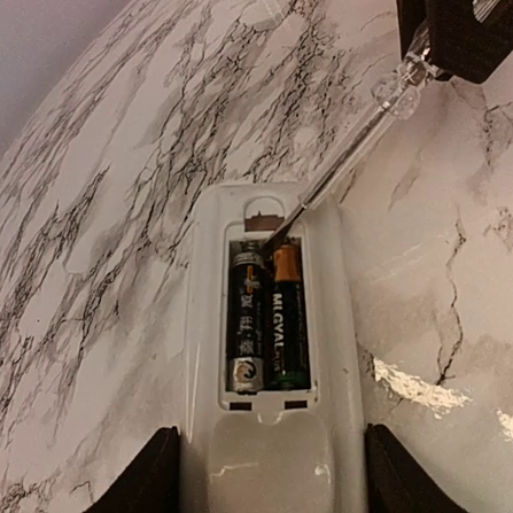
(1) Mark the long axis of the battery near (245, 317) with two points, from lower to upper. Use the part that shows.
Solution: (245, 393) and (245, 242)
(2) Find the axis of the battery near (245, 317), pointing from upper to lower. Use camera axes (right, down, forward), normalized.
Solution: (0.01, 0.84, -0.54)
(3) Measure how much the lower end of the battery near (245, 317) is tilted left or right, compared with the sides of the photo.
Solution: 0°
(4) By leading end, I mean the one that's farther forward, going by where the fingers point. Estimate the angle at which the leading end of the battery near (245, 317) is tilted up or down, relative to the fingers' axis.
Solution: 32° up
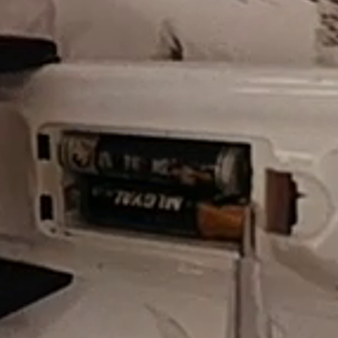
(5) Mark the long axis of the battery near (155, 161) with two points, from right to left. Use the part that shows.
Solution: (252, 174) and (59, 148)
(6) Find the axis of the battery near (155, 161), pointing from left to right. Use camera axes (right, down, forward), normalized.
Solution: (0.88, 0.12, -0.45)
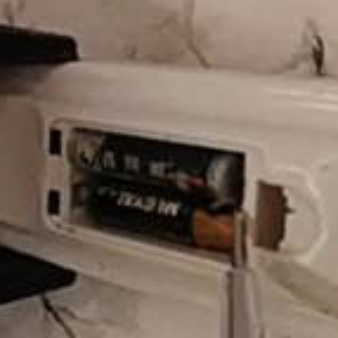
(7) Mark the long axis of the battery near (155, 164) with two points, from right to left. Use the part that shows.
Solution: (243, 184) and (68, 144)
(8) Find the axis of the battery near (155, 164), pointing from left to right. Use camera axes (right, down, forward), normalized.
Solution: (0.77, 0.17, -0.62)
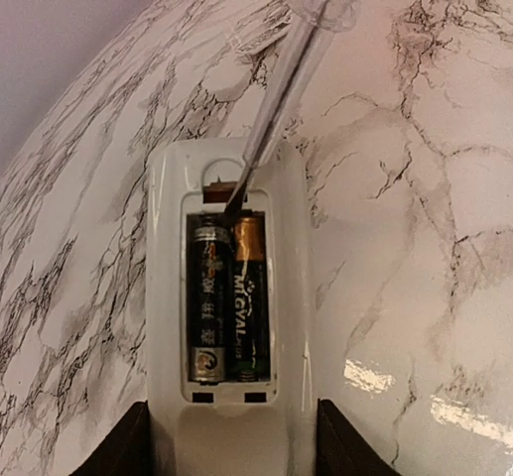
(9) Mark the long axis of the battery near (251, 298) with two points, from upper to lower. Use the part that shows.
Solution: (249, 214) and (251, 381)
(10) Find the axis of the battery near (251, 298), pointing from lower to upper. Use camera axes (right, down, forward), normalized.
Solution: (-0.02, -0.96, 0.27)
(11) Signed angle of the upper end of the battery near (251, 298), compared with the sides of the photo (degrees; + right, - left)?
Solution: -1
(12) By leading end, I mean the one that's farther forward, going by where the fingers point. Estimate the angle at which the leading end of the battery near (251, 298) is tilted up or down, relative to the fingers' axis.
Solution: 51° up
